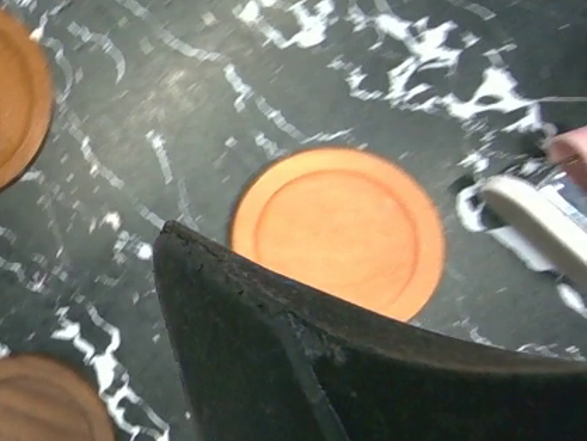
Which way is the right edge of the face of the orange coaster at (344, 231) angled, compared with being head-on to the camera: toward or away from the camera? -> Away
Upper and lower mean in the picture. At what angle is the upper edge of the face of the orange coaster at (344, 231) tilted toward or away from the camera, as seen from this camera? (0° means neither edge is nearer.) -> Toward by 4 degrees
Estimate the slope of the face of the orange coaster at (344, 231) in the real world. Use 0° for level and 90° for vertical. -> 1 degree
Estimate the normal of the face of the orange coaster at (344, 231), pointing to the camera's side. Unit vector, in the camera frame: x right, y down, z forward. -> (0.25, 0.06, -0.97)
